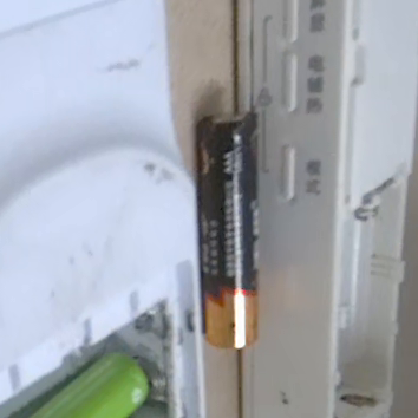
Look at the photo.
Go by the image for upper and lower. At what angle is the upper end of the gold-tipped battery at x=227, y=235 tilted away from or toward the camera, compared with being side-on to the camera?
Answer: 19° toward the camera.
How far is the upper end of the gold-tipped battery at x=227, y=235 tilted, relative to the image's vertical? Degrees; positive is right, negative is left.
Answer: -2
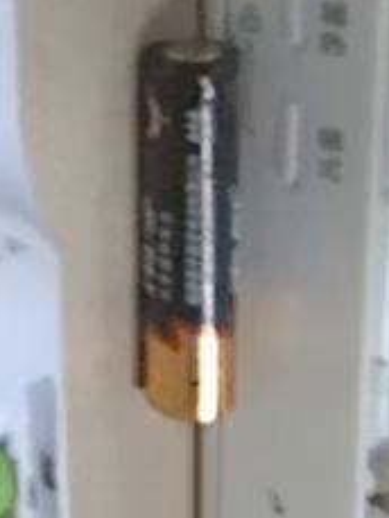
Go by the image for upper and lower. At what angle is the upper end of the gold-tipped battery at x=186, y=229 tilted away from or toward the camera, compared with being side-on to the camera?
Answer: 25° toward the camera.
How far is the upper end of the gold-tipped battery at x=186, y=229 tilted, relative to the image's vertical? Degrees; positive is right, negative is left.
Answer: 0
